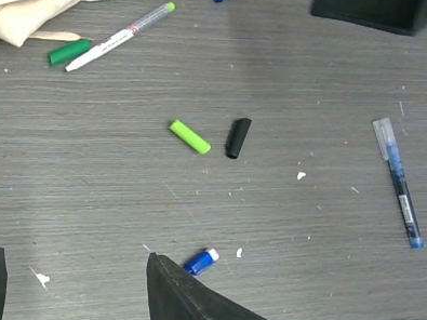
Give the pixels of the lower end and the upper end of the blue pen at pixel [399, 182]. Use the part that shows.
[418, 248] and [381, 119]
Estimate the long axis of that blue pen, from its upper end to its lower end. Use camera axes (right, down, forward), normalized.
x=0.26, y=0.96, z=-0.11
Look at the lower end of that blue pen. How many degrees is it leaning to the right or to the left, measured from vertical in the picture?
16 degrees right.
